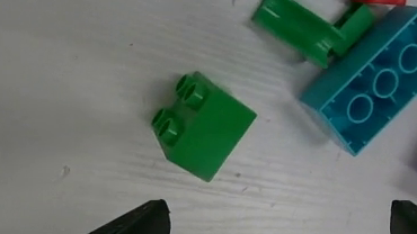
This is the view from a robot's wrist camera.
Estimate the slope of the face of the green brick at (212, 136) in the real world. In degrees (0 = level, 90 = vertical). 1 deg
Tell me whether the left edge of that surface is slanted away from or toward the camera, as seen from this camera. toward
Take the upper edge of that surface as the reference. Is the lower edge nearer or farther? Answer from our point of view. farther
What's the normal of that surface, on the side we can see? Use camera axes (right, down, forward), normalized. x=0.23, y=0.27, z=-0.94
